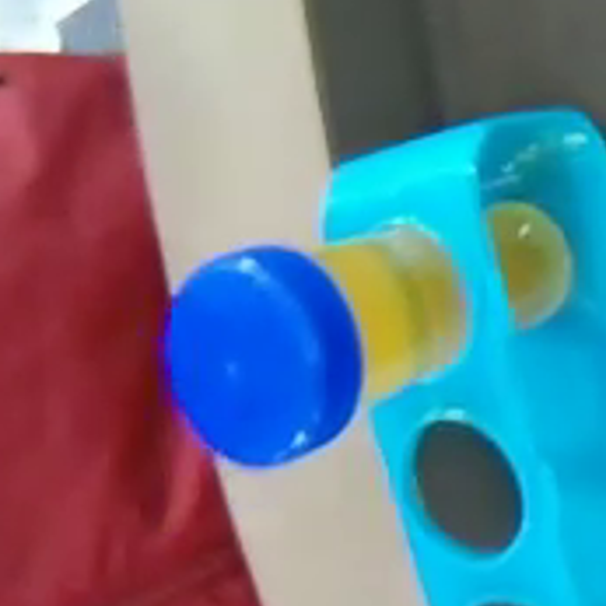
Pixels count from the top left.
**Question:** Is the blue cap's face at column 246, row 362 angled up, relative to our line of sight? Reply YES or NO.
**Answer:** NO

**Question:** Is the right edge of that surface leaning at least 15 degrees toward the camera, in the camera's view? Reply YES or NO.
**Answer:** YES

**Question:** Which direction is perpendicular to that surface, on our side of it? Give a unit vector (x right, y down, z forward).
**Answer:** (-0.53, 0.15, -0.84)

